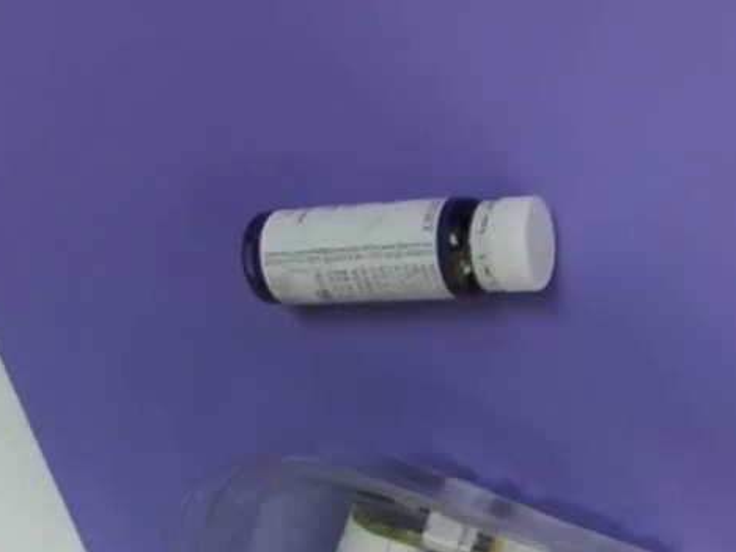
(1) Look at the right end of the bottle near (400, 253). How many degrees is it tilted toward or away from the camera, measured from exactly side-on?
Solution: toward the camera by 26°
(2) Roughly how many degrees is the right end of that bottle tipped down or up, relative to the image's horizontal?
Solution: up by 5°
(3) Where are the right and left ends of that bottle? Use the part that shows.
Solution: (554, 240) and (243, 267)
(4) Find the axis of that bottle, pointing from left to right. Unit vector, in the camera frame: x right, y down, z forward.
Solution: [0.89, -0.08, -0.45]
